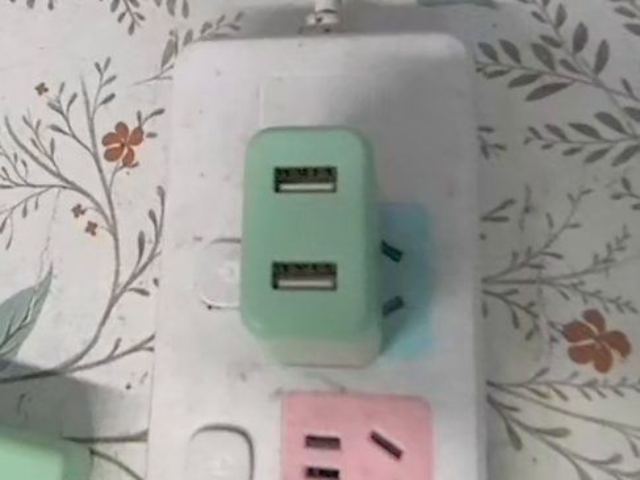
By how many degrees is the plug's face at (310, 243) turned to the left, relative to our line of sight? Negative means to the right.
3
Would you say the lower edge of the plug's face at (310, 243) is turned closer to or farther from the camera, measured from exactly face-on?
closer
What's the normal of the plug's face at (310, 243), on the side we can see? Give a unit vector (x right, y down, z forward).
x=-0.05, y=-0.22, z=-0.98
